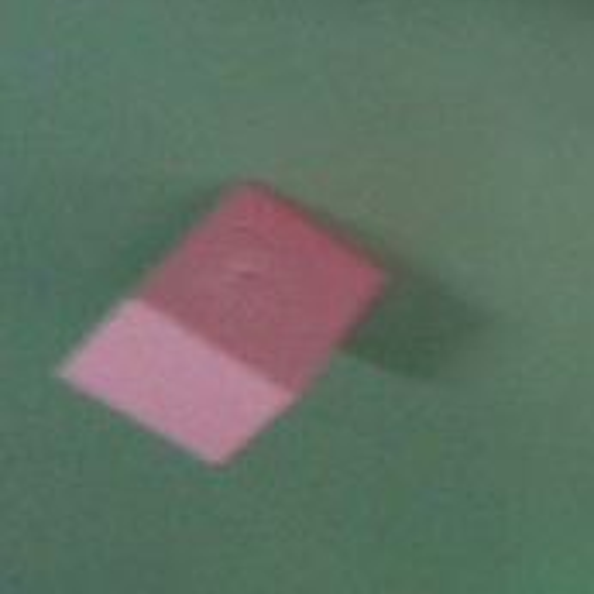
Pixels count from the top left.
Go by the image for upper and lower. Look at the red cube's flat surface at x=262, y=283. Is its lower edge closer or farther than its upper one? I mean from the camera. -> closer
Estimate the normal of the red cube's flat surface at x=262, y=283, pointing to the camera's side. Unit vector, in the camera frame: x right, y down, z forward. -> x=0.37, y=-0.42, z=-0.83
